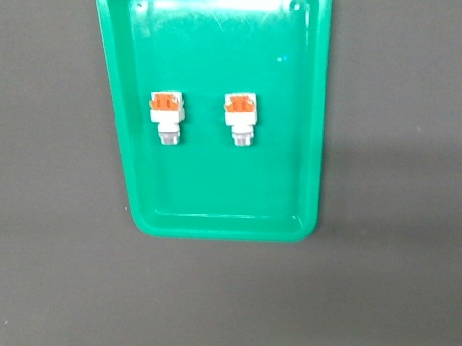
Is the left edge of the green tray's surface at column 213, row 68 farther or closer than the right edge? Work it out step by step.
Normal (right, down, forward): x=-0.16, y=0.29, z=-0.95
Result: farther
